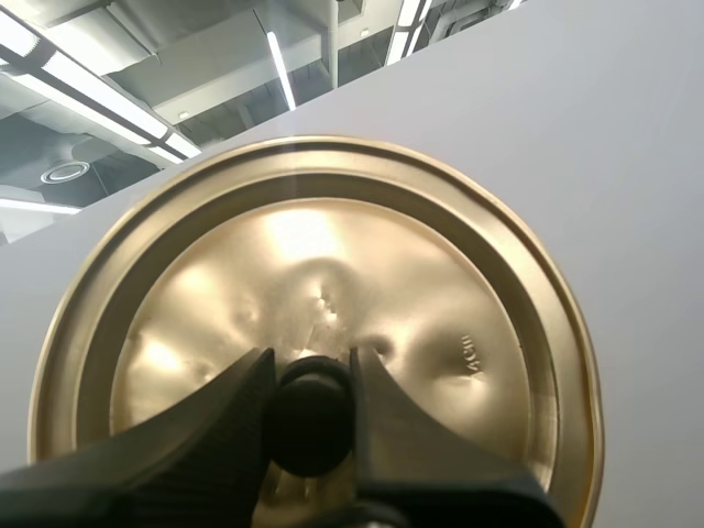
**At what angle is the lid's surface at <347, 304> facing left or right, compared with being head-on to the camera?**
4 degrees left.

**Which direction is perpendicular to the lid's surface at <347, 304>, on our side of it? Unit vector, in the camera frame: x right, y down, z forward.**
x=-0.05, y=-0.13, z=-0.99

